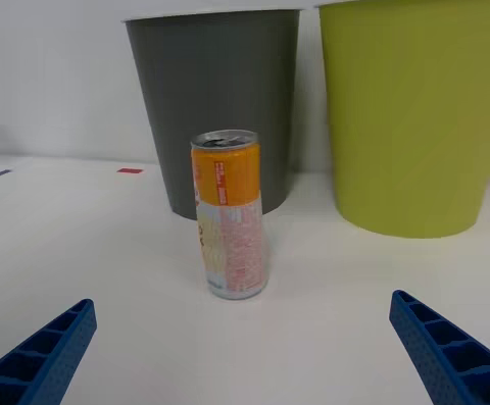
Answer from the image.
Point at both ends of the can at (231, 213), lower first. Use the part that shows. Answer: (239, 298) and (223, 130)
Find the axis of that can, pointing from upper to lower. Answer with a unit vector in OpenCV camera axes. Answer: [0.07, 0.90, 0.43]
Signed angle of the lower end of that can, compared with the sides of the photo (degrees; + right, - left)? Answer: 5
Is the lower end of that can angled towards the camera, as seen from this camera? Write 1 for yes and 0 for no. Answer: 0
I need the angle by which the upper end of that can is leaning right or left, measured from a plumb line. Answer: 0°
